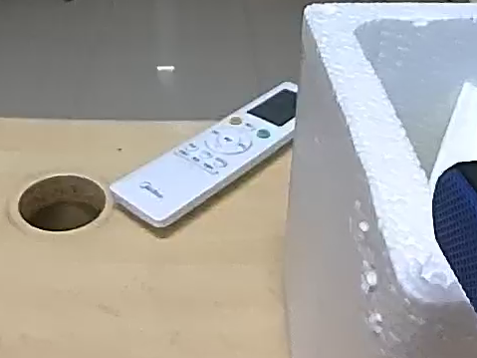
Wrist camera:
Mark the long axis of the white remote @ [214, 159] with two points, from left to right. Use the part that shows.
[124, 218] and [303, 98]
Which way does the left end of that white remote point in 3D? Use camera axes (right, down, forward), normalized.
[-0.64, 0.47, -0.61]
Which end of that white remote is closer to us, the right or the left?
Left.
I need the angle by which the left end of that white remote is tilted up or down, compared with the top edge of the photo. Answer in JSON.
{"direction": "down", "degrees": 34}
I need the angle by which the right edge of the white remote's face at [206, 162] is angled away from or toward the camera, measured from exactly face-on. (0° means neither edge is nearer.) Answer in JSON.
{"direction": "away", "degrees": 1}
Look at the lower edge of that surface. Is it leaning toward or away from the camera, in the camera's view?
Toward.
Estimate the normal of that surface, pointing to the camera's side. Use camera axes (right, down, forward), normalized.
[0.04, -0.77, -0.64]
